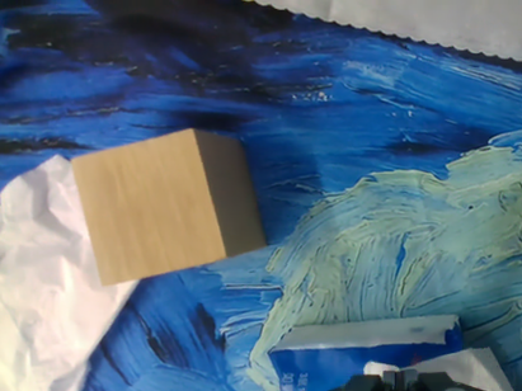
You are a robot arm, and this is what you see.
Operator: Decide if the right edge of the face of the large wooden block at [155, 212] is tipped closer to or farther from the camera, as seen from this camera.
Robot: closer
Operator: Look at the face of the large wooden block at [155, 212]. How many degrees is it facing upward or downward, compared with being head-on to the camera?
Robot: down by 2 deg
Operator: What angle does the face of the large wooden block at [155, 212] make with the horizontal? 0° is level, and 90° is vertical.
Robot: 1 deg
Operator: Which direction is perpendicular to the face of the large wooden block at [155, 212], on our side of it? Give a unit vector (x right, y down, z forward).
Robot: x=-0.29, y=0.01, z=-0.96
